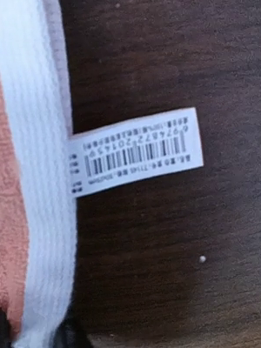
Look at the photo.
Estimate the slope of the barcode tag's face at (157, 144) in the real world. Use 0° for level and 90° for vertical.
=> 1 degree
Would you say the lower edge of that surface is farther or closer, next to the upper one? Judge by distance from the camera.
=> Farther
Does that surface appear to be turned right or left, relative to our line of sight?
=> Right
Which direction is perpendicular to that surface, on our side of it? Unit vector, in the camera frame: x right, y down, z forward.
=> (0.16, 0.30, -0.94)
